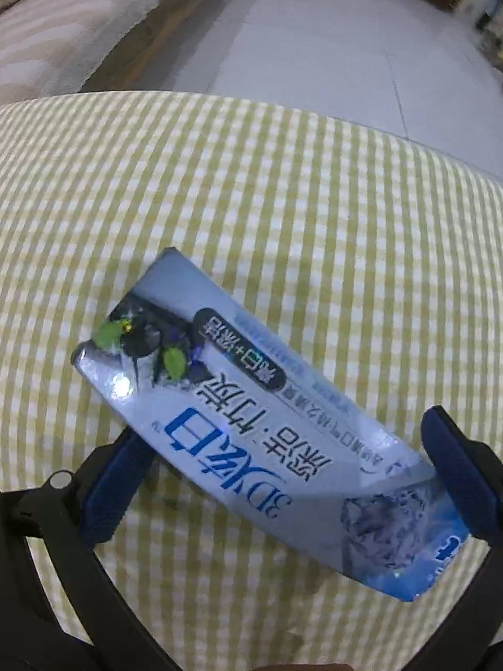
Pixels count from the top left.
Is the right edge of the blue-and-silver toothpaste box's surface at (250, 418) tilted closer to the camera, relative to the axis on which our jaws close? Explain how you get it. Normal (right, down, forward): [0.09, -0.18, -0.98]
Line between the fingertips: [0.99, 0.01, -0.12]
Result: nope
